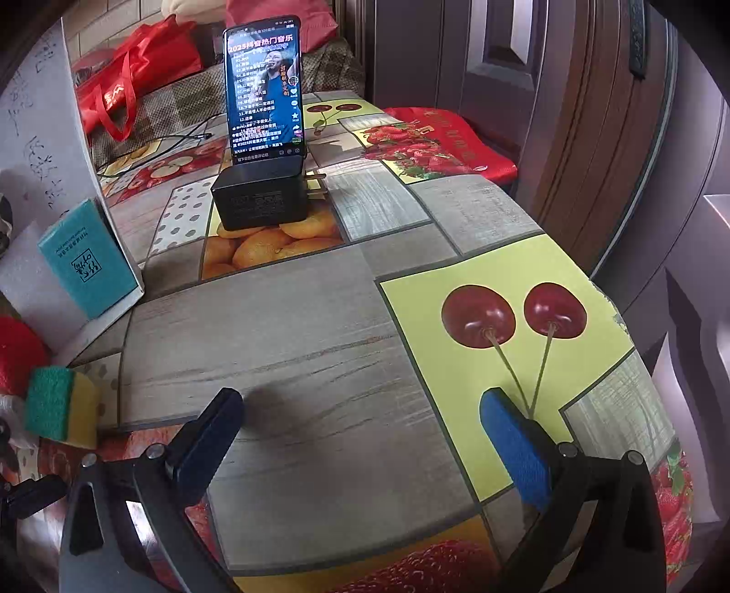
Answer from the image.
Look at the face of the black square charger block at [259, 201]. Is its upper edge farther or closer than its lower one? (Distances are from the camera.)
closer
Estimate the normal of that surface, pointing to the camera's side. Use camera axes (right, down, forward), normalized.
(0.12, 0.73, -0.67)
